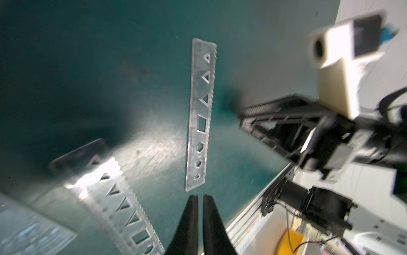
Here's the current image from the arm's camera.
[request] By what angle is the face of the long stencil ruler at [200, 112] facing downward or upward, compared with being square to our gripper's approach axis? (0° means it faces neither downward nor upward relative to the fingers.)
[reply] 9 degrees upward.
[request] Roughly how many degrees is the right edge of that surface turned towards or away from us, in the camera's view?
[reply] 41 degrees away from us.
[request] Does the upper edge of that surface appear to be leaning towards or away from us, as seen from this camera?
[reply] Towards us.
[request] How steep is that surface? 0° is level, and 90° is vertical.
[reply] 0 degrees.
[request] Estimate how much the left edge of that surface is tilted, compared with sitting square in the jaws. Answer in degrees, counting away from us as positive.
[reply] -40
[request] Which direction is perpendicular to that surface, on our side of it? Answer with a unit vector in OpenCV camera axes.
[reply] x=0.66, y=0.25, z=-0.71
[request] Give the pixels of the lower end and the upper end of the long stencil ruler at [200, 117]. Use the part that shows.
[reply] [195, 191] and [205, 39]
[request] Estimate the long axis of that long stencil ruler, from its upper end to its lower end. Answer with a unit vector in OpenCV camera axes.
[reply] x=-0.07, y=0.96, z=0.27
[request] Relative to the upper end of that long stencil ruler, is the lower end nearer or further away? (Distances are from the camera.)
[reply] Further away.
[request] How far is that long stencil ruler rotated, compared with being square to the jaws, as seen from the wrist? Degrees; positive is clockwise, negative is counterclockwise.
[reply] 4
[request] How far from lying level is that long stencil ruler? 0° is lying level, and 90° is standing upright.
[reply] 0 degrees.
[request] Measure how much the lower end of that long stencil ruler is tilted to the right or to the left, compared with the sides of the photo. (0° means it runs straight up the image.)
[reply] 4 degrees to the left.
